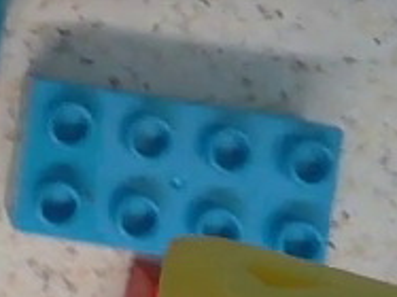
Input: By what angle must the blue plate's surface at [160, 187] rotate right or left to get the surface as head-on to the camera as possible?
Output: Turn it left by 14 degrees.
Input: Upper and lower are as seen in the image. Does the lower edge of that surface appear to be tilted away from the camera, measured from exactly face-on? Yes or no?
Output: Yes.
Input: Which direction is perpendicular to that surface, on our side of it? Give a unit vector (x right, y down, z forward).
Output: x=0.28, y=0.14, z=-0.95
